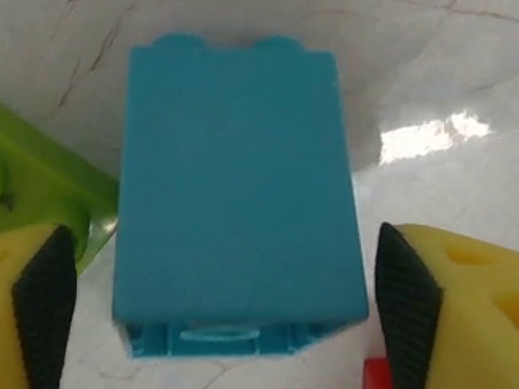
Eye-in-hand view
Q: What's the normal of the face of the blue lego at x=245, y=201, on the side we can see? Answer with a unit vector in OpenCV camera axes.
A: x=0.17, y=-0.31, z=-0.94
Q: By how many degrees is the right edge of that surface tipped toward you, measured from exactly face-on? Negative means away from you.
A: -9
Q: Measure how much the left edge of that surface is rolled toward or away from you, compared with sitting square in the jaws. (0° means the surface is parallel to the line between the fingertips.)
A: 7° toward.
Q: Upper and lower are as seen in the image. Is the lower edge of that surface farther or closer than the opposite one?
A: Closer.
